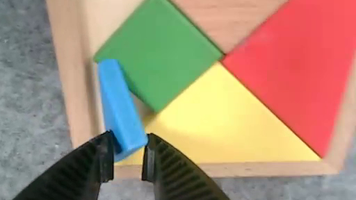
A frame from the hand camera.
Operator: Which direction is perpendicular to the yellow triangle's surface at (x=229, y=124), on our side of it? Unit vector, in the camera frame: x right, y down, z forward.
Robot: [0.08, 0.49, -0.87]
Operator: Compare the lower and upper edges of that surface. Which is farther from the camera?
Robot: the lower edge
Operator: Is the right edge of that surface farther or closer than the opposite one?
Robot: farther
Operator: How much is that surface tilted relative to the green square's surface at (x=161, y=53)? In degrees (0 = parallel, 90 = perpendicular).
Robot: 1°
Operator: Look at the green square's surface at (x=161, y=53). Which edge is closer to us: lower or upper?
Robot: the upper edge
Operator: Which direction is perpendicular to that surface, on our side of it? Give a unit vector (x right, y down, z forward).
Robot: [0.06, 0.48, -0.88]
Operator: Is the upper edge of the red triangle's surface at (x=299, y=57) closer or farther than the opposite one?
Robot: closer
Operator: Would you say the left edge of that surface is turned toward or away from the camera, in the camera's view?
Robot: toward the camera
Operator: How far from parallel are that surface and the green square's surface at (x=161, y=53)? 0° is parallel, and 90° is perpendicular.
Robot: 3°
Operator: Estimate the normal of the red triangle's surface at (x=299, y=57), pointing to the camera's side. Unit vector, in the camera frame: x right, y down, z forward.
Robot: [0.11, 0.48, -0.87]
